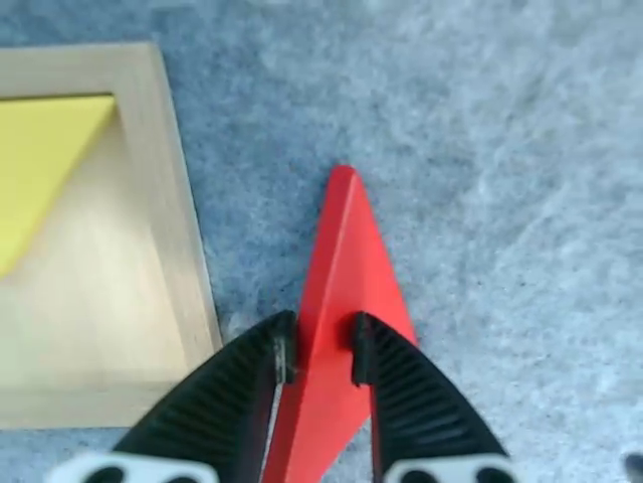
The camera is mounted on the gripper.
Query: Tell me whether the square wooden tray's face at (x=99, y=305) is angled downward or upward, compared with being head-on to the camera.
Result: down
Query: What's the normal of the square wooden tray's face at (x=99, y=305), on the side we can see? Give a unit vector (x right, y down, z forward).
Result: x=-0.03, y=0.49, z=-0.87
